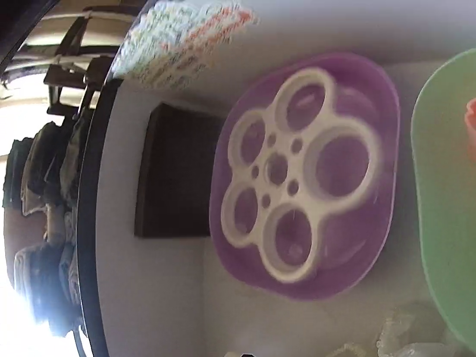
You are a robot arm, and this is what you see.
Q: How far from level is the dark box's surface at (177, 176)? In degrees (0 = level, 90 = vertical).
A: 86°
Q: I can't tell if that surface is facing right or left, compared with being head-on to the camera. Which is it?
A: right
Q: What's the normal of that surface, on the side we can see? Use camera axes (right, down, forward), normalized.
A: [0.52, -0.03, -0.85]
